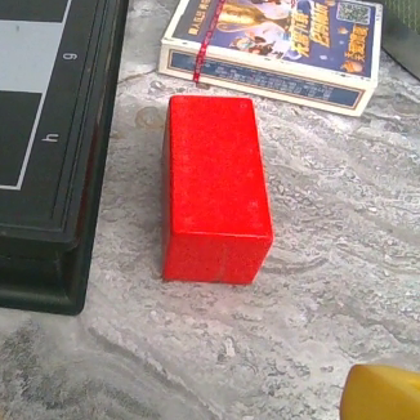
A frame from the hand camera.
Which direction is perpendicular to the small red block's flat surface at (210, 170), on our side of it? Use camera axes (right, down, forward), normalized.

x=0.15, y=-0.58, z=-0.80

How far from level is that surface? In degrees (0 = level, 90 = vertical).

2°

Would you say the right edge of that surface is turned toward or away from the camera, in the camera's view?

away from the camera

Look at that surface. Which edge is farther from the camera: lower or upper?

the upper edge

